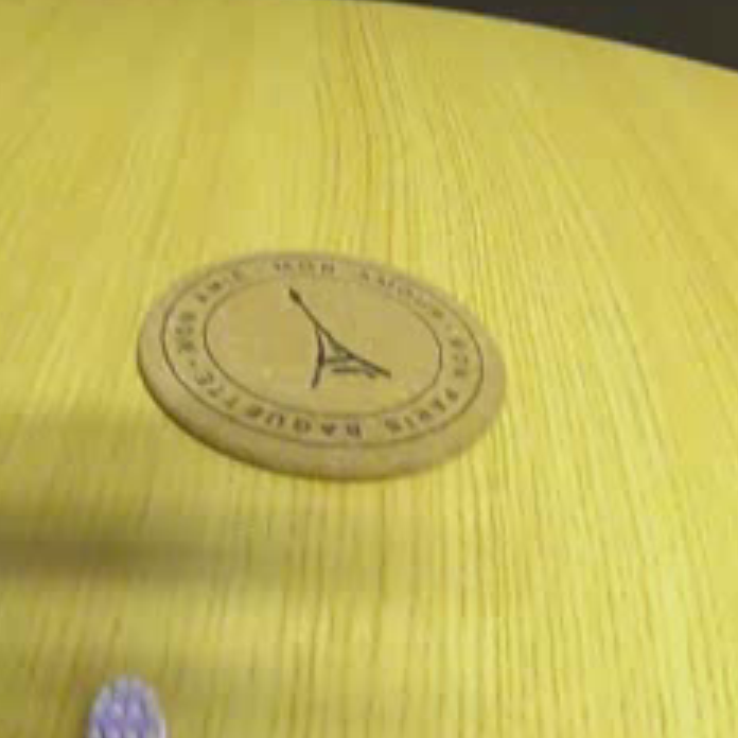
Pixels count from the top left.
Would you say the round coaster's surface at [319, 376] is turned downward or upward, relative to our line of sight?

upward

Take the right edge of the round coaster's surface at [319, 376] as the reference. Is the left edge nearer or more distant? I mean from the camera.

nearer

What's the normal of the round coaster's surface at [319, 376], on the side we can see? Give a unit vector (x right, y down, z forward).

(0.14, -0.74, -0.65)

